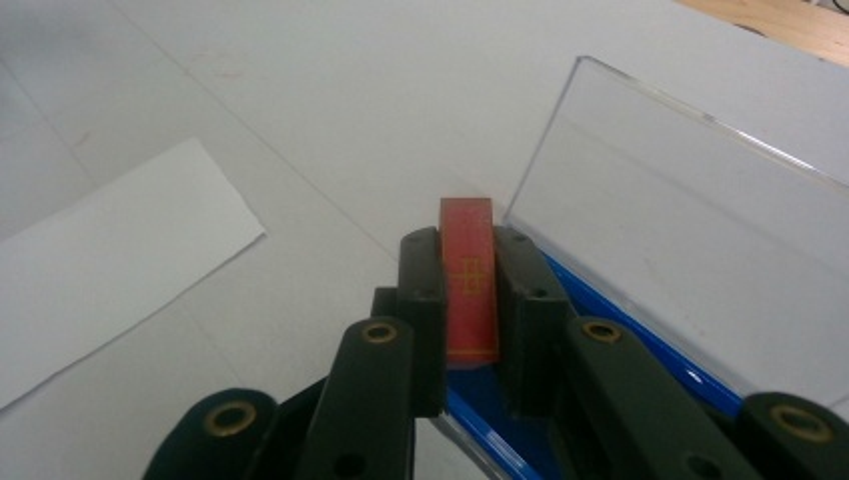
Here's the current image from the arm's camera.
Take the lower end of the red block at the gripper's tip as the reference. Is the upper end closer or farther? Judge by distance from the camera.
farther
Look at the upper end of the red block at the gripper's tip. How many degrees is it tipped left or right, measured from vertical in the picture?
left by 3 degrees
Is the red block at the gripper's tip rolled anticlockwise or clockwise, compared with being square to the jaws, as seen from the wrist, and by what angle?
anticlockwise by 1 degree
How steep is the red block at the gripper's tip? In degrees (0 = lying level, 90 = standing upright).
8 degrees
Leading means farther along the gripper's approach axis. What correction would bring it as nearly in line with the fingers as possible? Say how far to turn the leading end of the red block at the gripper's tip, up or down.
turn it down by 49 degrees
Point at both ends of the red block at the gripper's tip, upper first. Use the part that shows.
(465,198) and (474,368)
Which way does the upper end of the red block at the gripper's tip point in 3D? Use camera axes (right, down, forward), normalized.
[-0.01, -0.92, 0.40]
